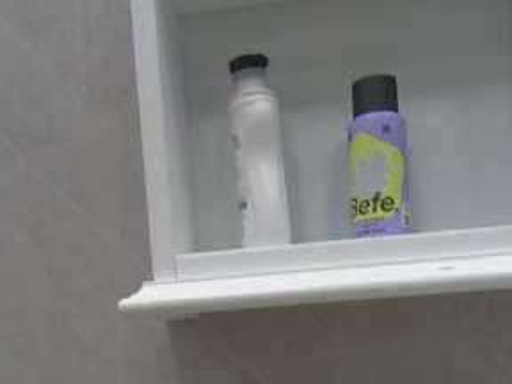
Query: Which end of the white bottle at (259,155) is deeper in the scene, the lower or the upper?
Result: the upper end
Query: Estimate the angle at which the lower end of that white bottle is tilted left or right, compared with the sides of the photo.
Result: 6 degrees right
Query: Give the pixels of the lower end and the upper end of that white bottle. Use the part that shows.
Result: (268,246) and (248,55)
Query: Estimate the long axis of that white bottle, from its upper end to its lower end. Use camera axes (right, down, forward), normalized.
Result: (0.11, 0.97, -0.21)
